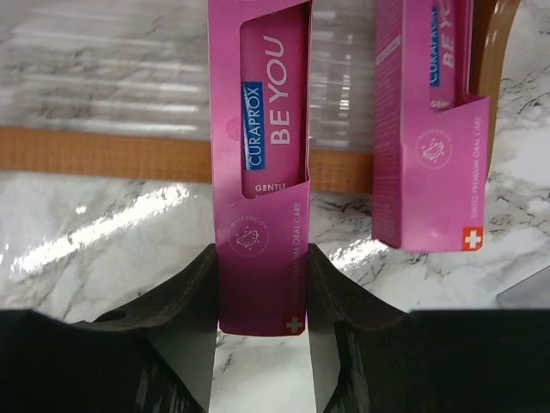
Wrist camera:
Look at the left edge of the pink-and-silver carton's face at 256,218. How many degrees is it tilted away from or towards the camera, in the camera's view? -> 2° towards the camera
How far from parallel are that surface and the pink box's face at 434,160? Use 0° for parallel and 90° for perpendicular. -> 5°
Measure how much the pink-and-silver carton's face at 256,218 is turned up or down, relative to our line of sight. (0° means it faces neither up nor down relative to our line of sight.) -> 12° down
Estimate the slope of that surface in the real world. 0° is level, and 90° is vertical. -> 3°
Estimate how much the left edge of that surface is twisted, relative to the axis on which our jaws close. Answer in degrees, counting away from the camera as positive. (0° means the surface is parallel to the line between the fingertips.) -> -5
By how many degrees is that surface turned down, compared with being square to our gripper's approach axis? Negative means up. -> -40
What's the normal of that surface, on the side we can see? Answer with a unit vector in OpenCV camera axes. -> [0.09, 0.17, -0.98]
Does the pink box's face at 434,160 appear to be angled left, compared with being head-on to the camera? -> no
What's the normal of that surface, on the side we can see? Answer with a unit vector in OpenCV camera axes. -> [0.08, 0.07, -0.99]
